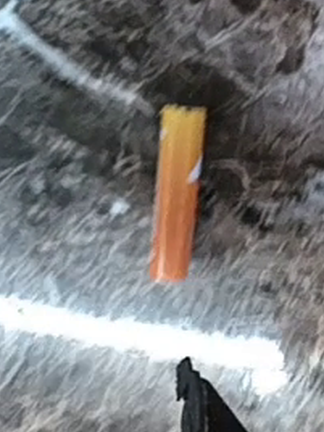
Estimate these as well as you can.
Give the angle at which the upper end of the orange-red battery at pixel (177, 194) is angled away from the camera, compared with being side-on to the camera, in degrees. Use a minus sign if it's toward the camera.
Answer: -18
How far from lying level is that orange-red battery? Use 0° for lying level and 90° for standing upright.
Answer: 2 degrees
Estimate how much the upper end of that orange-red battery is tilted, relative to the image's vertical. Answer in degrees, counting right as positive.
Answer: 6
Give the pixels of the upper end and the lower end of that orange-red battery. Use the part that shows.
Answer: (186, 107) and (166, 282)
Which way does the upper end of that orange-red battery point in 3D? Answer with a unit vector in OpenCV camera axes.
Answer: [0.10, -0.94, -0.34]
